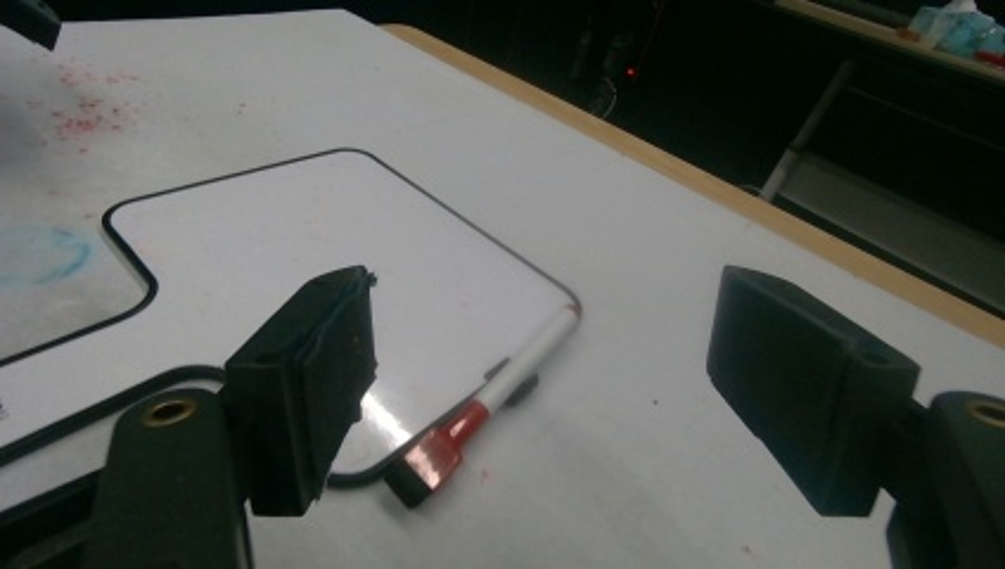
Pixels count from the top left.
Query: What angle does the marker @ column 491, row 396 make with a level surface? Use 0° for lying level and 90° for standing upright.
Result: 2 deg.
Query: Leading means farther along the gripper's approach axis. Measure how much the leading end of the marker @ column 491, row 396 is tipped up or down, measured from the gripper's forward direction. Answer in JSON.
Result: {"direction": "up", "degrees": 12}
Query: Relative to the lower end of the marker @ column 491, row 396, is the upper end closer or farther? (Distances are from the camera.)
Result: Farther.
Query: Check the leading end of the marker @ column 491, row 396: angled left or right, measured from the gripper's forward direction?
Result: Right.
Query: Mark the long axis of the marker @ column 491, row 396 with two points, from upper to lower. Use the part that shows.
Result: column 578, row 306 and column 397, row 494
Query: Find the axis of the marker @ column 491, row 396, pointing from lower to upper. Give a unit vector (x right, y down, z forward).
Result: (0.54, -0.42, 0.73)
